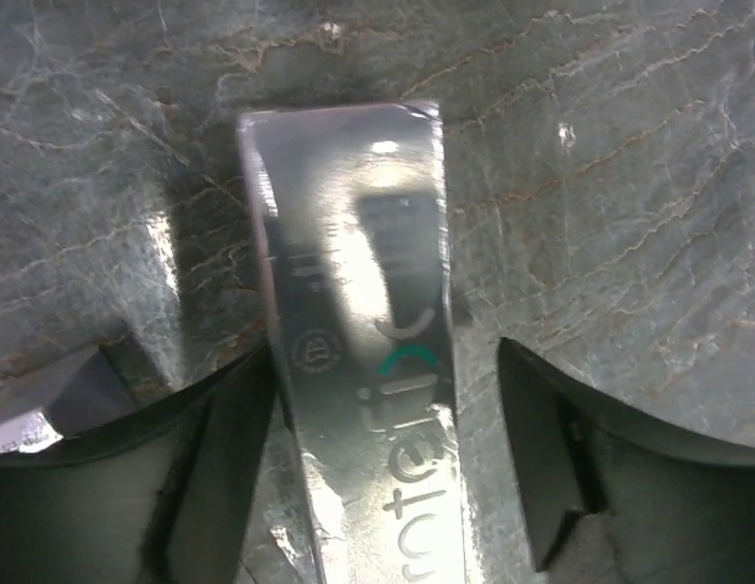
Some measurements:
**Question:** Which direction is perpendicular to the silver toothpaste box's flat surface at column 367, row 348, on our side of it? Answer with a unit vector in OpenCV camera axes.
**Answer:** (0.21, 0.27, -0.94)

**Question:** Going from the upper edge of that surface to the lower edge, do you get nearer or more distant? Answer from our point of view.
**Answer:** more distant

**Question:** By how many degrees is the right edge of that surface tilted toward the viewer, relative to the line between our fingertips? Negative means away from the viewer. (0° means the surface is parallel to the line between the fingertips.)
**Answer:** -14

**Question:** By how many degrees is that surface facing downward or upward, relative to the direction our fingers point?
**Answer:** upward by 34 degrees

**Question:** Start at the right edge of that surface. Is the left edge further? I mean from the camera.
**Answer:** no

